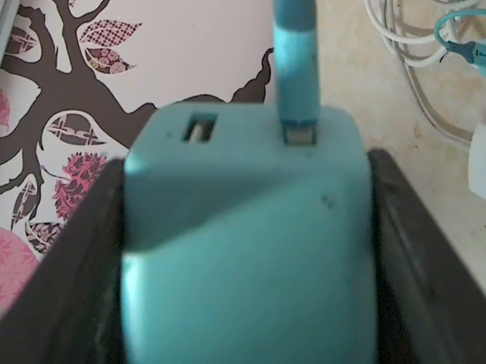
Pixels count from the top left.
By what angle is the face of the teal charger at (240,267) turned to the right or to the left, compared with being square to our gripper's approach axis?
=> 4° left.
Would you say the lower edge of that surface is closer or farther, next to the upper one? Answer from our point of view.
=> Farther.
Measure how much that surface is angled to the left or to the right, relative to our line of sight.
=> 4° left.
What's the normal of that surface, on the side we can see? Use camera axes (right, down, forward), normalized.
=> (-0.06, 0.40, -0.91)
